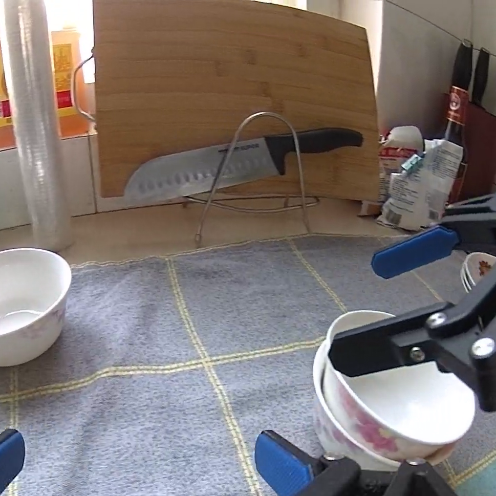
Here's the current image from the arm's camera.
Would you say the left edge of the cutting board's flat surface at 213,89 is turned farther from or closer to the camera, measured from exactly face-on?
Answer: closer
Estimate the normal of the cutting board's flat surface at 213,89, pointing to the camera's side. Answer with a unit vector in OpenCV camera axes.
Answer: [0.34, 0.15, -0.93]
